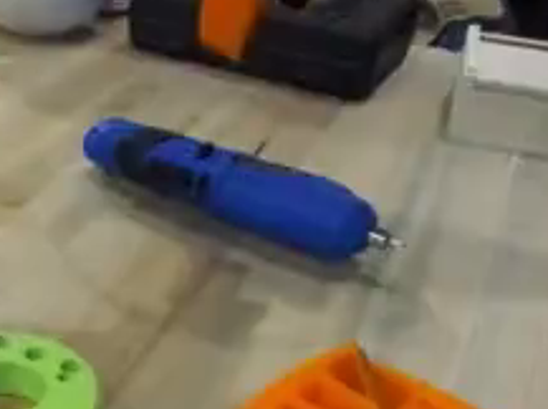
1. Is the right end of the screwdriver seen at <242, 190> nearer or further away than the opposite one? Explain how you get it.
Ends: right <400, 248>; left <87, 132>
Axis, left to right (right, down, forward): [0.85, 0.33, -0.40]
Result: nearer
